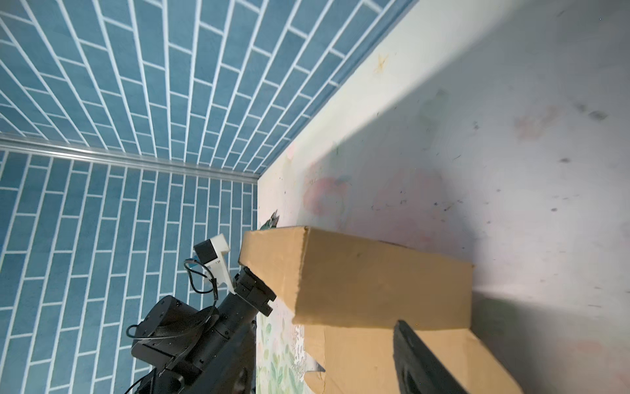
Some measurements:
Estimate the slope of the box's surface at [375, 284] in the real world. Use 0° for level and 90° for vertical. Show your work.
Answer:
Normal (right, down, forward): (0.48, -0.05, -0.88)
Up: (-0.86, -0.10, -0.51)
Result: 88 deg.
